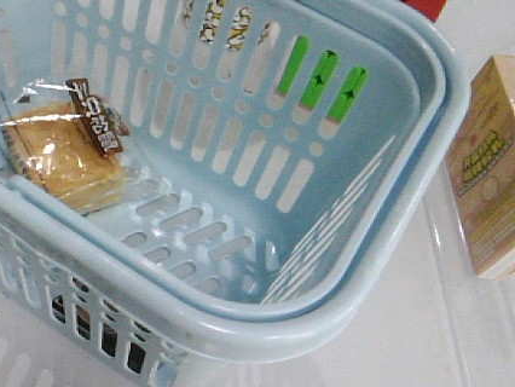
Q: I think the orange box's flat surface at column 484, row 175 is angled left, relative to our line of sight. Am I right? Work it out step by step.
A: Normal (right, down, forward): [-0.95, -0.13, -0.28]
Result: yes
